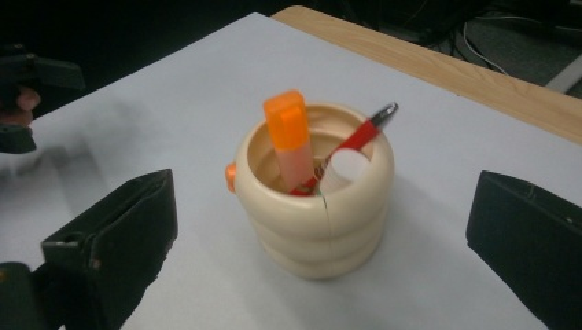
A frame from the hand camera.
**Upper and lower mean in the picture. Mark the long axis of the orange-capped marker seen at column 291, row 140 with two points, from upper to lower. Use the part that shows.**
column 282, row 92 and column 300, row 188

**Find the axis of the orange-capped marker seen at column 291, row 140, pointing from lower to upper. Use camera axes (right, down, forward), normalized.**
(-0.15, -0.73, -0.67)

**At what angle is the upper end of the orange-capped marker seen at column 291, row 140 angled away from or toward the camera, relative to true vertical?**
Away by 8 degrees.

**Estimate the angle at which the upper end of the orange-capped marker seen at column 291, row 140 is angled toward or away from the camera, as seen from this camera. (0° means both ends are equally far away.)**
Toward by 38 degrees.

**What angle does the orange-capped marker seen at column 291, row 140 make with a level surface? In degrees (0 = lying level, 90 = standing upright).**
82 degrees.

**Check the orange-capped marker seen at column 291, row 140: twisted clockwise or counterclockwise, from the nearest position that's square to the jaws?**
Counterclockwise.

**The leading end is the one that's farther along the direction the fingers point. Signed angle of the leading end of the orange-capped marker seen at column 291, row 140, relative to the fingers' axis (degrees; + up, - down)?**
-66

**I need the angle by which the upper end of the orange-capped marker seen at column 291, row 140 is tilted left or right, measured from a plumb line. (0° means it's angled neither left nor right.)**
0 degrees.

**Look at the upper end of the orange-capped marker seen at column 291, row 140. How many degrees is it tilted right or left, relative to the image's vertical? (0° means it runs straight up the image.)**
Left by 10 degrees.

